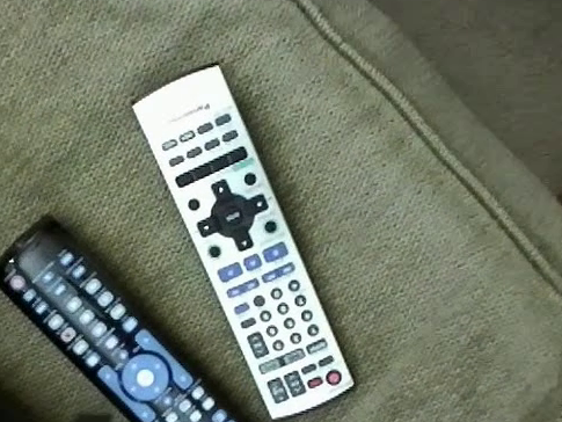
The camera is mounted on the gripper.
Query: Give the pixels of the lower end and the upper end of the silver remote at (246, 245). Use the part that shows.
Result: (317, 405) and (174, 81)
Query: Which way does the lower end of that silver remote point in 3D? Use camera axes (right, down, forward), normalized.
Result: [0.40, 0.91, 0.10]
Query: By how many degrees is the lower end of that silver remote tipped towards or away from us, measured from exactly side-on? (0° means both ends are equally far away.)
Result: 7° away
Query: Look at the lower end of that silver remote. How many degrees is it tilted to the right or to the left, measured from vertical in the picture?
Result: 24° right
